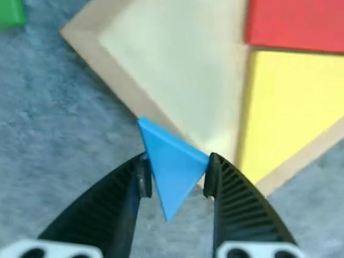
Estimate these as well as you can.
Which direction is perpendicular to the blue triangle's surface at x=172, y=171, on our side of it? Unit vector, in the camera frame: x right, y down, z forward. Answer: x=0.12, y=0.25, z=-0.96
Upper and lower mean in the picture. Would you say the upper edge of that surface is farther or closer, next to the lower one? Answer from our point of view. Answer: Closer.
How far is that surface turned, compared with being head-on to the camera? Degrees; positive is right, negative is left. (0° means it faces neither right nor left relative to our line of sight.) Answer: 8
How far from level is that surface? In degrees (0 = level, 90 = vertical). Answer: 8°.
